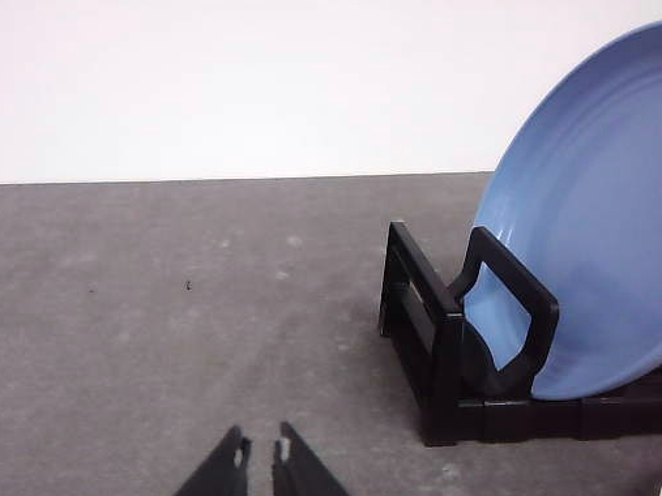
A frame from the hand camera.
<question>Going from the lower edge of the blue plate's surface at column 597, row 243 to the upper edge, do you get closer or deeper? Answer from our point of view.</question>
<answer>deeper</answer>
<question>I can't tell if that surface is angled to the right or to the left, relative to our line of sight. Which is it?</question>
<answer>left</answer>
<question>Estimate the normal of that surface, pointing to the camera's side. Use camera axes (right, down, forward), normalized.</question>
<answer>[-0.91, -0.30, -0.30]</answer>
